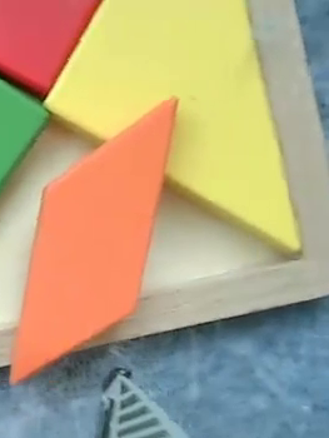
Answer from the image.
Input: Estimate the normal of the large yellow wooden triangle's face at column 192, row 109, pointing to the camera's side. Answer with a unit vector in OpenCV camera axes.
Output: x=0.26, y=-0.02, z=-0.96
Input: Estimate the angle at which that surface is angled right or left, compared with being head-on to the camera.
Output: 17° right
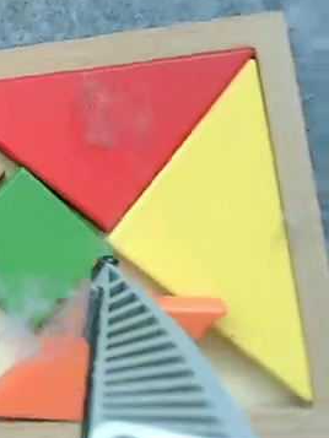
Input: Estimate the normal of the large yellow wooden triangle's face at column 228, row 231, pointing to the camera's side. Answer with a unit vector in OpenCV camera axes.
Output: x=0.27, y=-0.07, z=-0.96
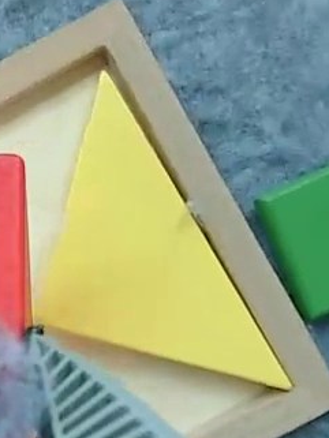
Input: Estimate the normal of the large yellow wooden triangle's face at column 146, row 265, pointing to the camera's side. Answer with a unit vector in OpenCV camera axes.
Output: x=0.17, y=-0.05, z=-0.98
